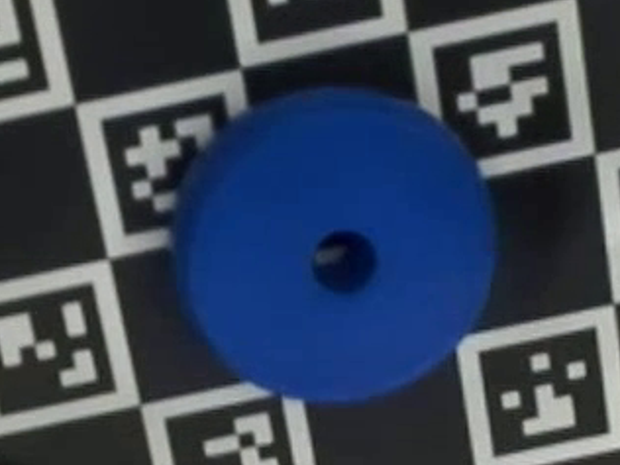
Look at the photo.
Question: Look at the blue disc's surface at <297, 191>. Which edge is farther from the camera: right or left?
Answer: Right

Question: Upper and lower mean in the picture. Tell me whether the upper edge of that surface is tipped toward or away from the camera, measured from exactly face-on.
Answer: Toward

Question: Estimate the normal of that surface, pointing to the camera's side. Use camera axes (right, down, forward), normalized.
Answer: x=0.21, y=0.34, z=-0.92

